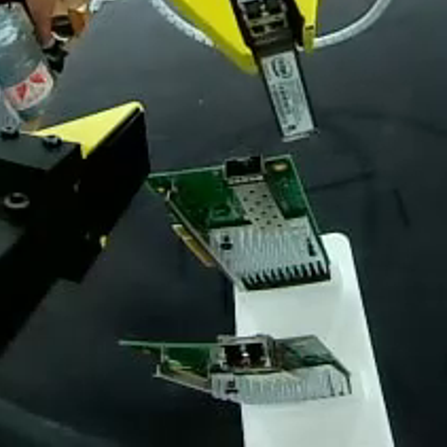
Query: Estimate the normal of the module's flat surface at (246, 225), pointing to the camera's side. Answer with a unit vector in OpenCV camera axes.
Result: (0.02, 0.85, -0.52)
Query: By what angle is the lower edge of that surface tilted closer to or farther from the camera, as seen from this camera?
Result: 59 degrees farther
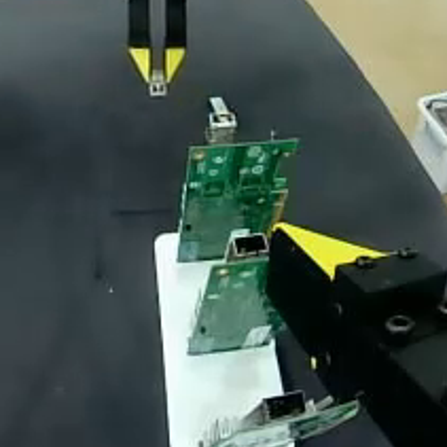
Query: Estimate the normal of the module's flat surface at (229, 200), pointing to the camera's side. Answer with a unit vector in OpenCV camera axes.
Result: (0.21, 0.79, -0.58)
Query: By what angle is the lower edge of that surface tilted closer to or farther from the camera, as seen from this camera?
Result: 51 degrees farther
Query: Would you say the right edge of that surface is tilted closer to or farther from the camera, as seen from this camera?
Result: Farther
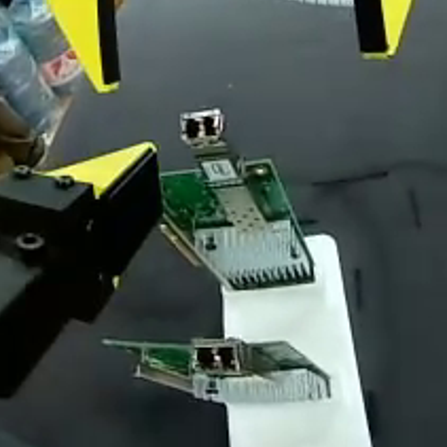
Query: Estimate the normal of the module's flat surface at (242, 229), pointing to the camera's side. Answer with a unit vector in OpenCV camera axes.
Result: (0.02, 0.87, -0.49)
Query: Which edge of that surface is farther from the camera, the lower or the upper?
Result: Lower
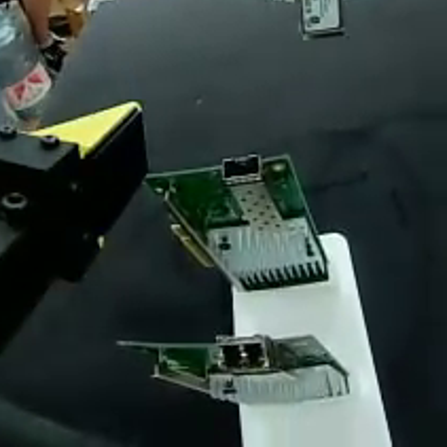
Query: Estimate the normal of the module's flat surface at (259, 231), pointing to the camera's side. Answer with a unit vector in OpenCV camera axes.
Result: (0.13, 0.84, -0.53)
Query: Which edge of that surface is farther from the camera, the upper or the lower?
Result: Lower
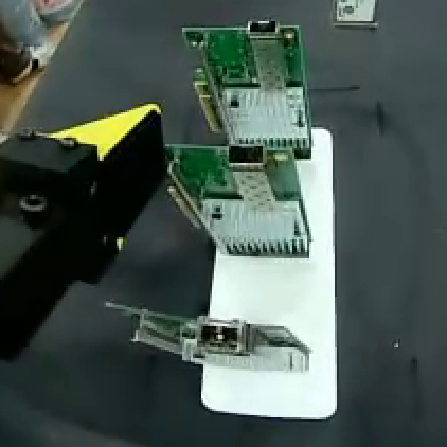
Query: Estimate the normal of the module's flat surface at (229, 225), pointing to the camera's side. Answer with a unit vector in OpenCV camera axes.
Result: (-0.10, 0.88, -0.46)
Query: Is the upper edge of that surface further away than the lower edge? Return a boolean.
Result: False
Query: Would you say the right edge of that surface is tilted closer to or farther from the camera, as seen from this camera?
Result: Closer
